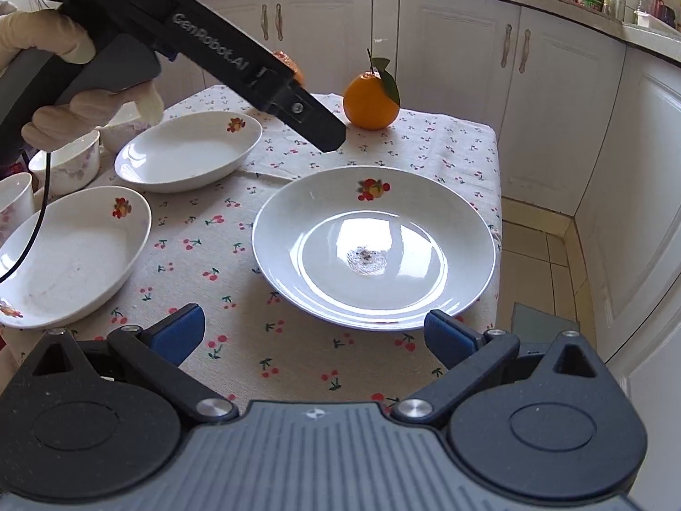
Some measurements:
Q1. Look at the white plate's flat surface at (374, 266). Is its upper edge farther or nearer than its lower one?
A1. Farther

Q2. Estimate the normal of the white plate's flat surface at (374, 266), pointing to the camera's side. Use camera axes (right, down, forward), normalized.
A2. (0.06, -0.74, -0.67)

